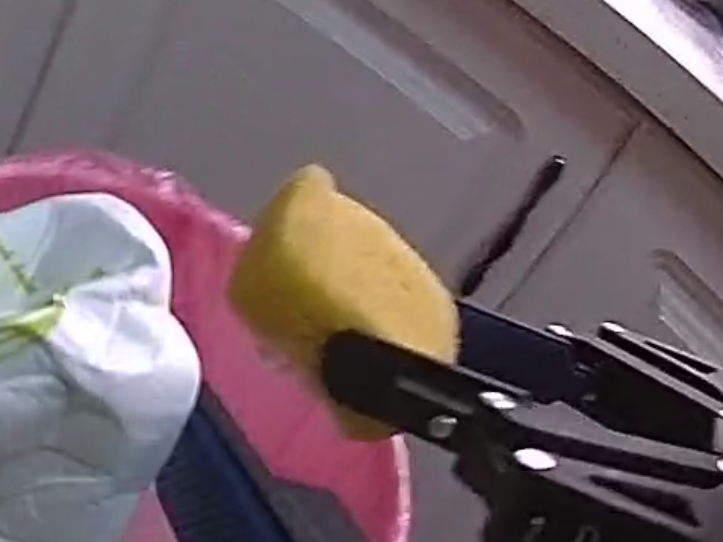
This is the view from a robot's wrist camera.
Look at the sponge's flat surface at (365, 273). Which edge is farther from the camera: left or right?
Right

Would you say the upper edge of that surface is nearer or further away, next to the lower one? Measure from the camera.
Further away

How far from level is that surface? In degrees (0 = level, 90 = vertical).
14°

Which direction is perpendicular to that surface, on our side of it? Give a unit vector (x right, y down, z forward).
(0.72, -0.51, -0.48)

